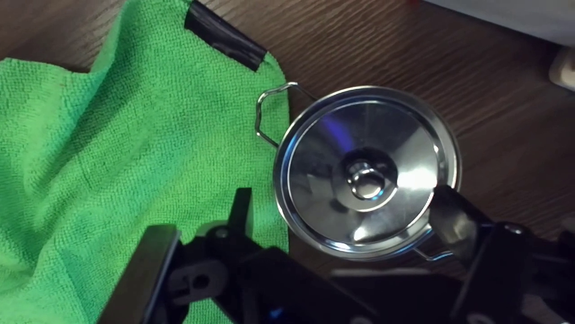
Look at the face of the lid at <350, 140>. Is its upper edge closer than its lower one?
Yes.
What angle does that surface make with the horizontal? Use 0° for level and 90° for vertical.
5°.
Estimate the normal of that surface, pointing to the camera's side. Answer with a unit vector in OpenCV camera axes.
x=-0.08, y=0.31, z=-0.95
